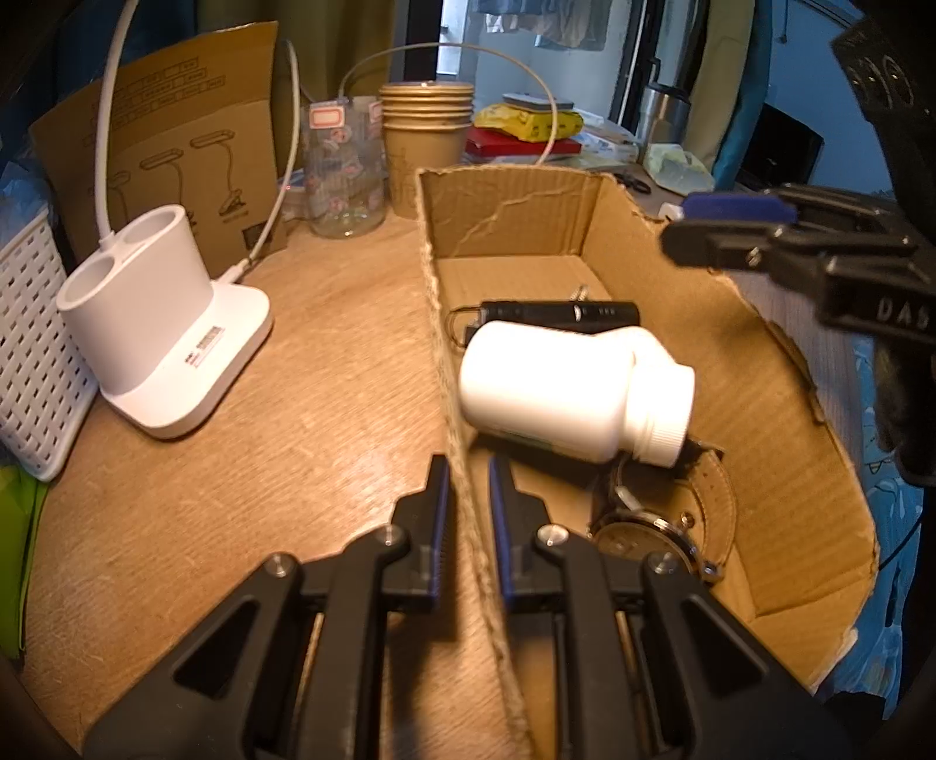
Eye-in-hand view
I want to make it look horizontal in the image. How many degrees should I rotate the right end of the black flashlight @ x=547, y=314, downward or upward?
turn it 3 degrees upward

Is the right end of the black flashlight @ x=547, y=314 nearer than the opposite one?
no

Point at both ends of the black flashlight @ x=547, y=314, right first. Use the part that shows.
x=640, y=320 and x=454, y=311

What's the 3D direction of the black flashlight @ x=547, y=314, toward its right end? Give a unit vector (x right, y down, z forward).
(0.99, -0.01, 0.12)

